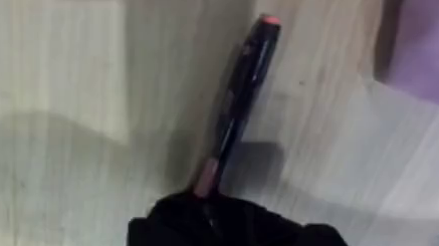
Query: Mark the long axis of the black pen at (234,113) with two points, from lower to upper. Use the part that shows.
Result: (202,198) and (271,16)
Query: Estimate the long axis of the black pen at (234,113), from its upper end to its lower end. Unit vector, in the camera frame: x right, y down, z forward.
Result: [-0.32, 0.93, 0.21]
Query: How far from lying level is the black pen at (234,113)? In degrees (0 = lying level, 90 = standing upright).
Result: 2°
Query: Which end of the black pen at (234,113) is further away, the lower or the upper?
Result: the lower end
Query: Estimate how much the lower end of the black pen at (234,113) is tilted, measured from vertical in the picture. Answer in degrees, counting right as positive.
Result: -21
